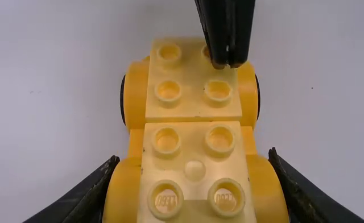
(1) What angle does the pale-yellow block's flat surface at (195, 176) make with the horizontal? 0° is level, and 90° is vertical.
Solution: 3°.
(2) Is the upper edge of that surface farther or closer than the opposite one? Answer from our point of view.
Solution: Farther.
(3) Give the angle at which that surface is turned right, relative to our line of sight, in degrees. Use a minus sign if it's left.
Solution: 3
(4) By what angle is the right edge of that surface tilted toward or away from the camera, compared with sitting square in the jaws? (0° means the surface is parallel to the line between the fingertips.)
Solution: 1° away.
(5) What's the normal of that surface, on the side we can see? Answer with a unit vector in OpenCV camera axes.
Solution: [0.00, -0.44, -0.90]
